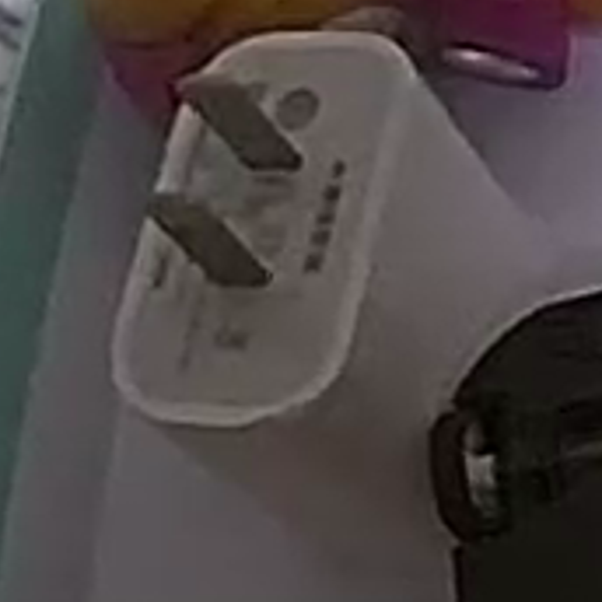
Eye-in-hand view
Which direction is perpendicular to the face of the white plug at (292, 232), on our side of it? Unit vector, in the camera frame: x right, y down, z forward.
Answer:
(-0.45, -0.43, -0.78)
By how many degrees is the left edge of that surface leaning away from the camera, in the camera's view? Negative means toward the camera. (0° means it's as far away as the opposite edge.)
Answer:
31
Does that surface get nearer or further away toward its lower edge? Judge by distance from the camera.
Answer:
Nearer
